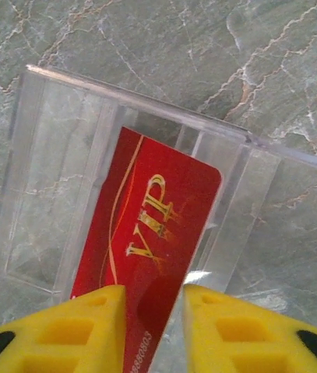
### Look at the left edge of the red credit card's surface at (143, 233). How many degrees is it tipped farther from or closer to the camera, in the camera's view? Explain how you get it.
Normal (right, down, forward): [-0.67, -0.06, -0.74]
Result: 45 degrees farther from the camera

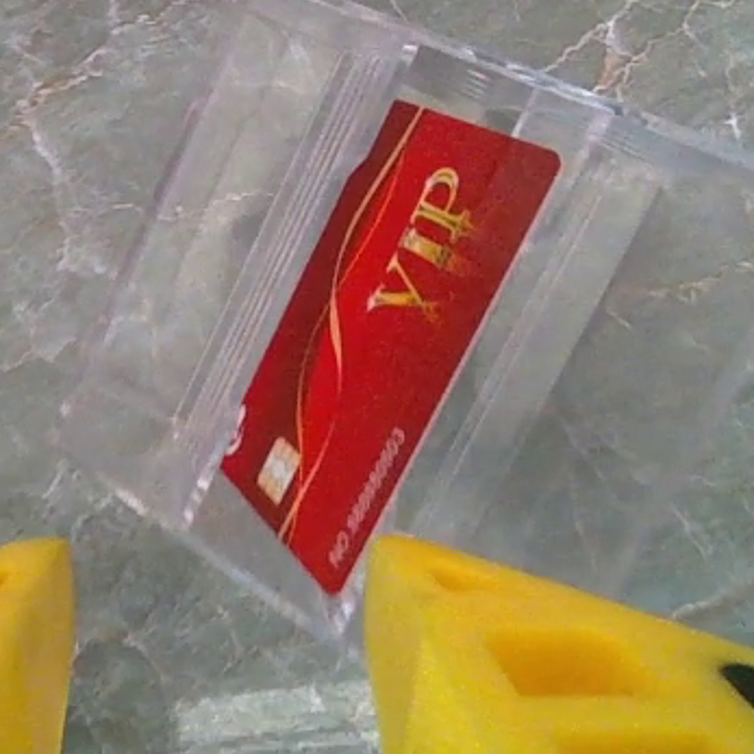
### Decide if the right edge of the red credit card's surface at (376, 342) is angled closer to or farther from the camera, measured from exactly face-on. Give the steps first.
Normal (right, down, forward): [-0.64, -0.16, -0.75]
Result: closer to the camera

